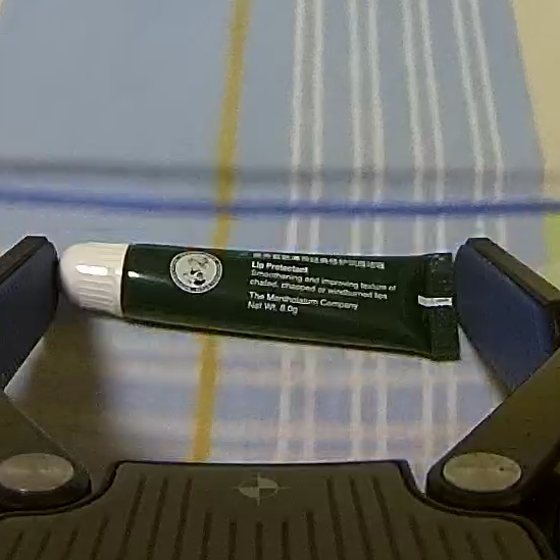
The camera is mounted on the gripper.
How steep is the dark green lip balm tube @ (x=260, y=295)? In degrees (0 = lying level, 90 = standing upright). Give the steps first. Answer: Ends: right (x=462, y=313); left (x=59, y=268)
Axis, left to right (right, down, forward): x=0.99, y=0.11, z=0.04
Up: x=0.00, y=-0.39, z=-0.92
Result: 4°
